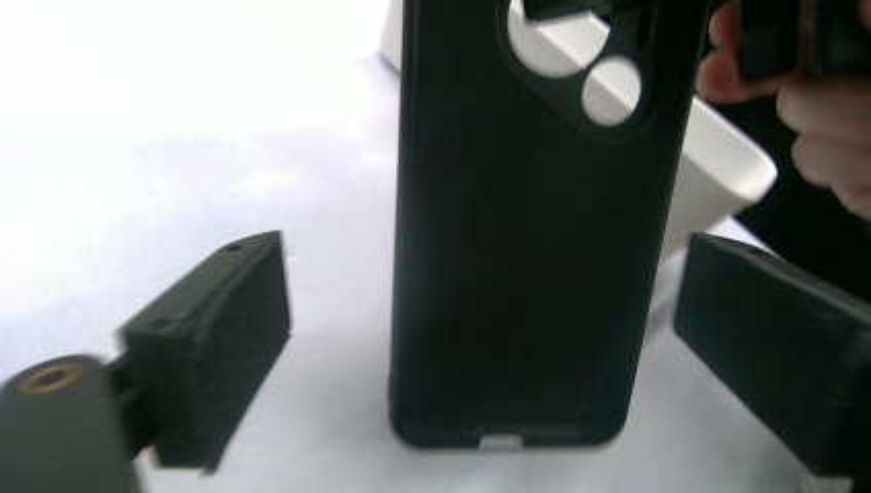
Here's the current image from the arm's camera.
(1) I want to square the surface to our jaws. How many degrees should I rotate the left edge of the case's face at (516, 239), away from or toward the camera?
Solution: Turn it 7 deg away from the camera
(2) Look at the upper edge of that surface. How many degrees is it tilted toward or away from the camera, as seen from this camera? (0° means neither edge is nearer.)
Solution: 17 deg toward the camera
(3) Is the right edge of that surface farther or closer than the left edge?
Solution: Farther
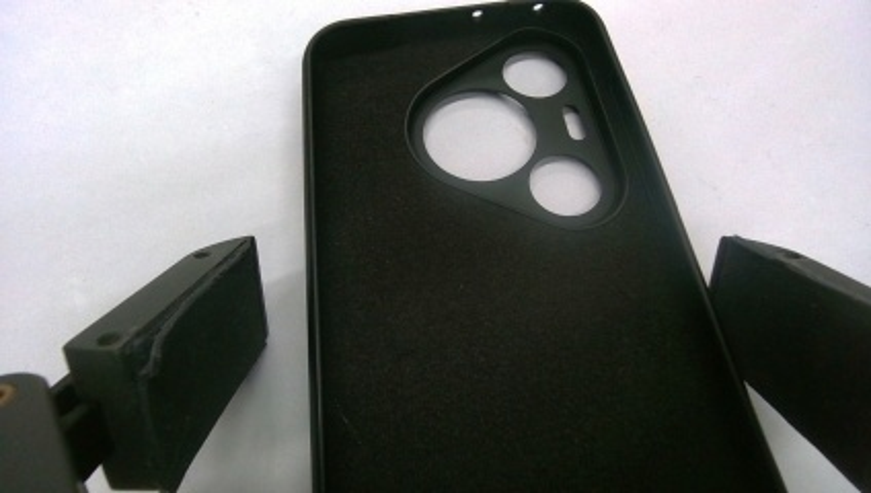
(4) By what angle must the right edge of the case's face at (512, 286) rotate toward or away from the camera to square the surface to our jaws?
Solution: Turn it 1 deg away from the camera
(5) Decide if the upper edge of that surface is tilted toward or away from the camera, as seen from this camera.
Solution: Away from the camera
